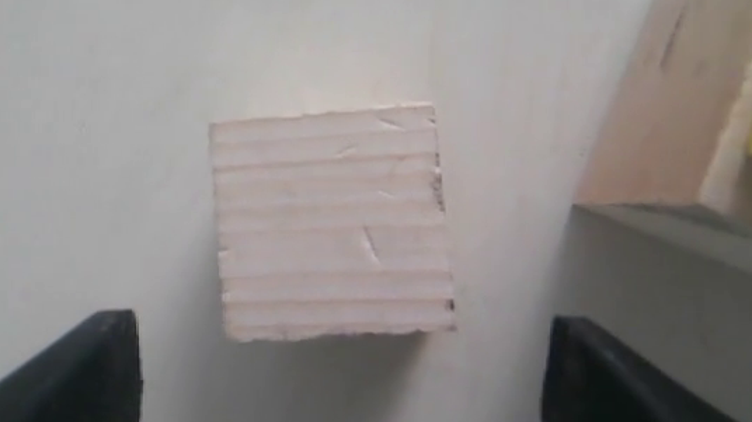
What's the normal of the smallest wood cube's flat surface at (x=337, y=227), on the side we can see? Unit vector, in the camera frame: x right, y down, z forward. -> [-0.05, -0.03, -1.00]
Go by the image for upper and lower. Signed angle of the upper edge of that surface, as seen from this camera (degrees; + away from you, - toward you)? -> 0
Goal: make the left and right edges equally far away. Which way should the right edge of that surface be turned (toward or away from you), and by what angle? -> turn it 6 degrees away from me
